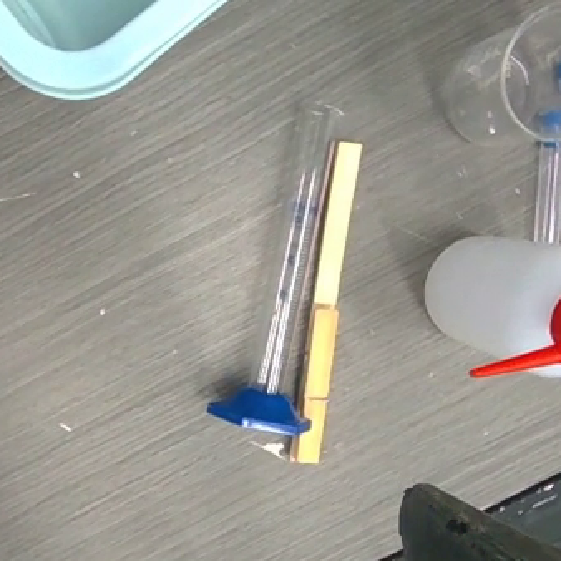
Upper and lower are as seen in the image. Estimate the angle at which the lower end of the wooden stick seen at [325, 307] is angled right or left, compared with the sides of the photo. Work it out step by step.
Ends: lower [305, 463]; upper [346, 142]
Result: Left by 7°.
